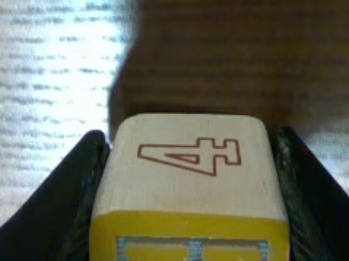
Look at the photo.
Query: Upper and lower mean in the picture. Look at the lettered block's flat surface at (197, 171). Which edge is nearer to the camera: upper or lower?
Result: The lower edge.
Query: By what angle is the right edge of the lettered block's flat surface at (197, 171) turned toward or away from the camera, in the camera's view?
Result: 3 deg away from the camera.
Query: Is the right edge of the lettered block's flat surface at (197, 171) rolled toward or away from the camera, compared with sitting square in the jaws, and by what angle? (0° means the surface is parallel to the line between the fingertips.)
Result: 0 deg.
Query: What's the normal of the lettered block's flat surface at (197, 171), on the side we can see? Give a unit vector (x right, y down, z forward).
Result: (0.01, -0.84, -0.54)
